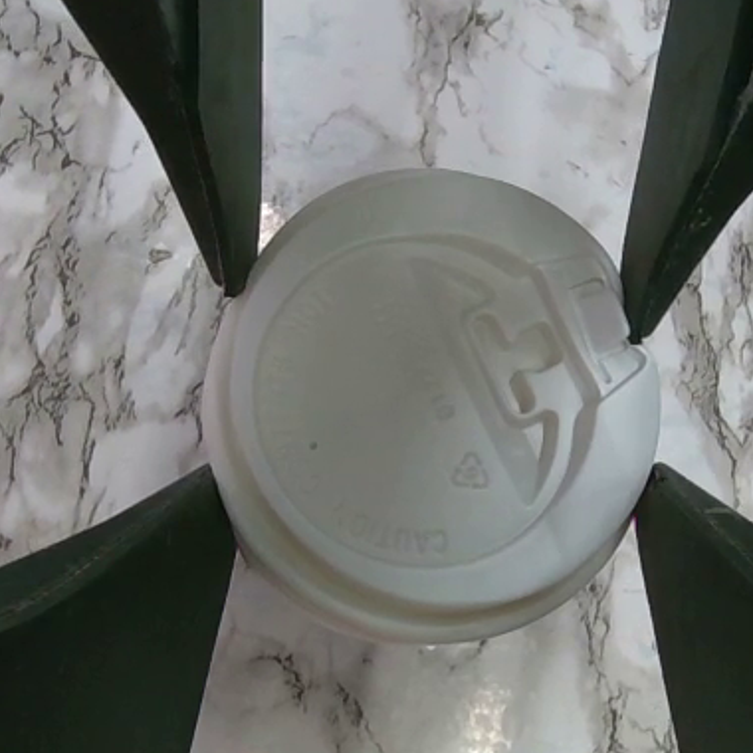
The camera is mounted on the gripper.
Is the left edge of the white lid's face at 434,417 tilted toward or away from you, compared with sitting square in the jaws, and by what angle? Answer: 8° toward me.
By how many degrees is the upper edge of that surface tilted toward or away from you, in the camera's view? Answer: 13° away from me.
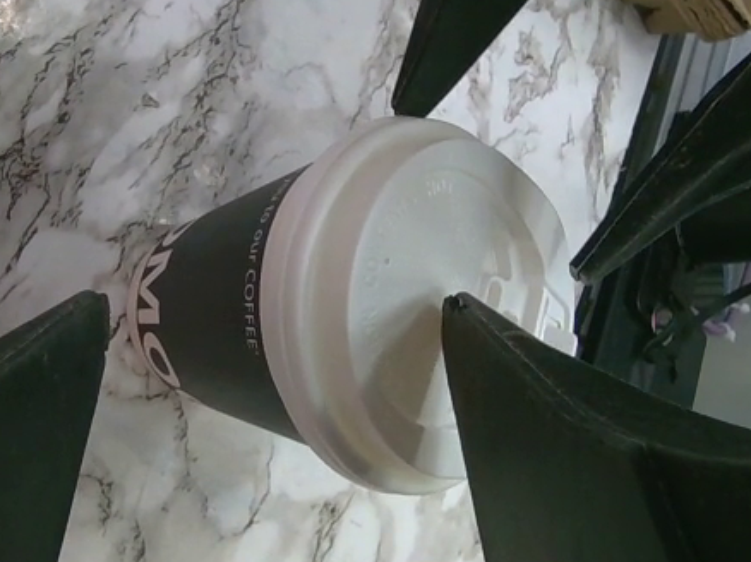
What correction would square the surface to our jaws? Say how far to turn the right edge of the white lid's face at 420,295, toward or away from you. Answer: Turn it 35° toward me.
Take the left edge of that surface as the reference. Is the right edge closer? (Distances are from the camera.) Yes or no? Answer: No.
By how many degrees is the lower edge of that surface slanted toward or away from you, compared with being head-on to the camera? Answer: 1° away from me.
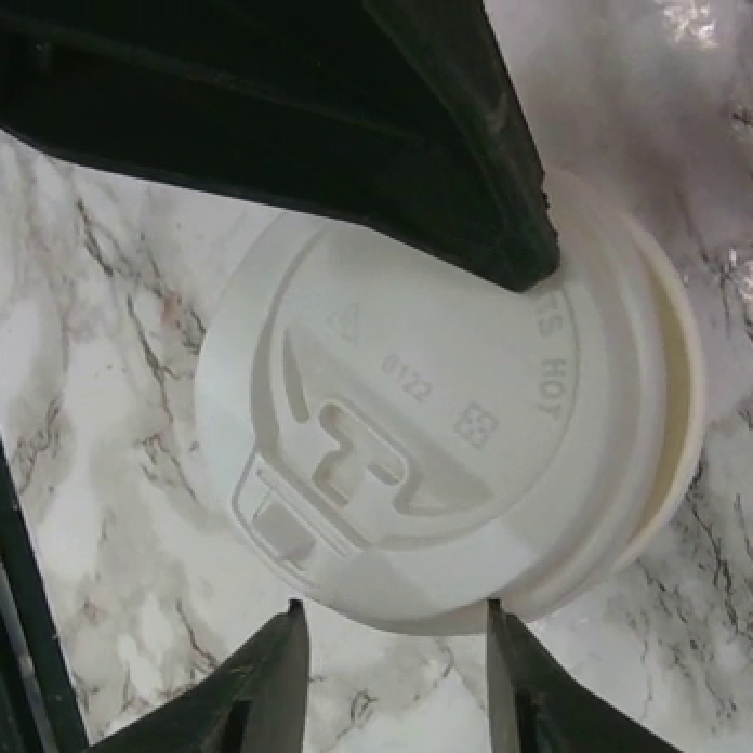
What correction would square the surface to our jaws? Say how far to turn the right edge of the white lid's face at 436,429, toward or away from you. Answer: Turn it 17° away from me.
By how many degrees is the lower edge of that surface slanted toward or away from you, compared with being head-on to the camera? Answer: 2° toward me.
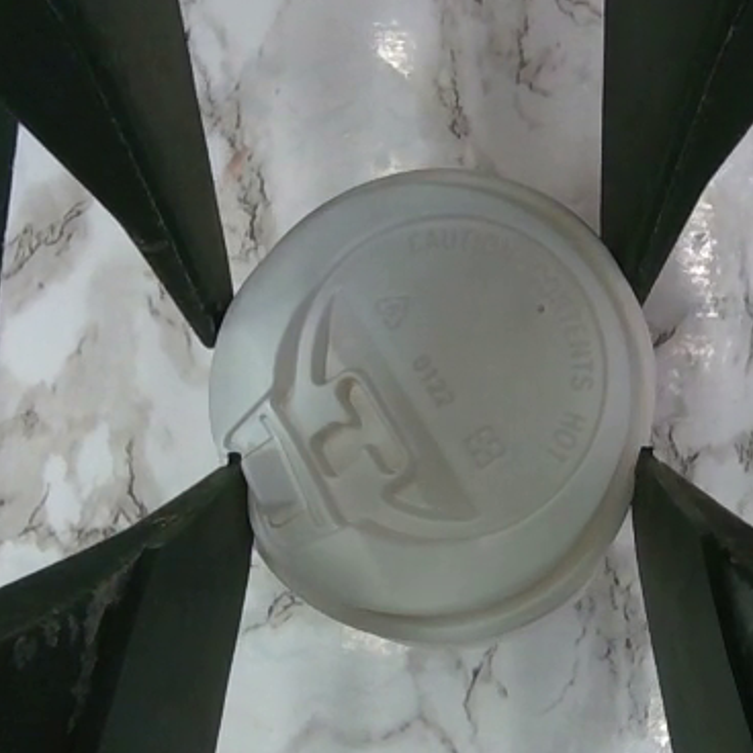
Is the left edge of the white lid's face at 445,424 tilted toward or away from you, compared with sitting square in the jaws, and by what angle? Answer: 2° away from me.
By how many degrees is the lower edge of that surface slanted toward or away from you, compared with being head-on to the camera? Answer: 1° toward me.
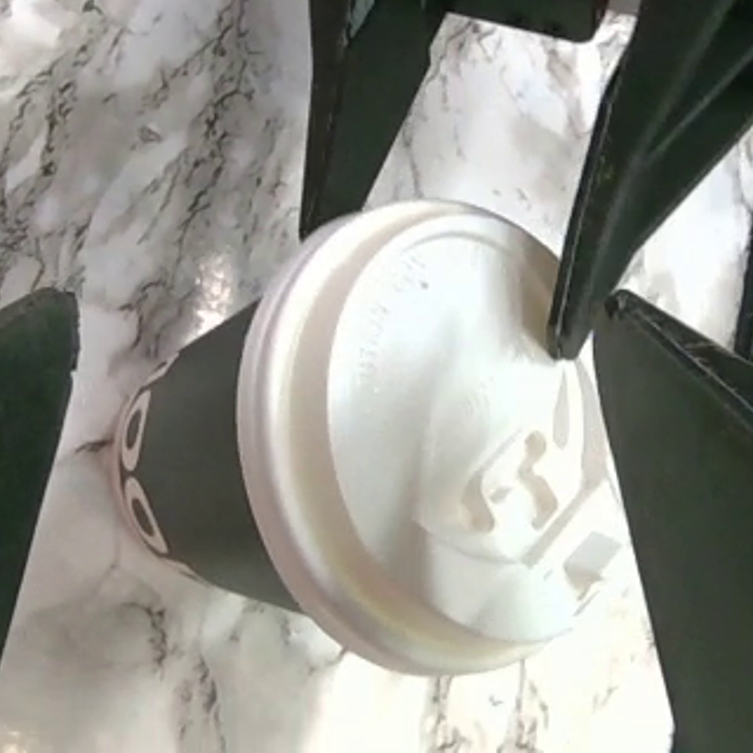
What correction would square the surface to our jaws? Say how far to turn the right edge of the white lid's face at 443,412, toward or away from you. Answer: Turn it 37° toward me.
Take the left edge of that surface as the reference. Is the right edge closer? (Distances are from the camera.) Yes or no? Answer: No.
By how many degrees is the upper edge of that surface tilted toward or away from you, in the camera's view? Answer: 13° away from me.
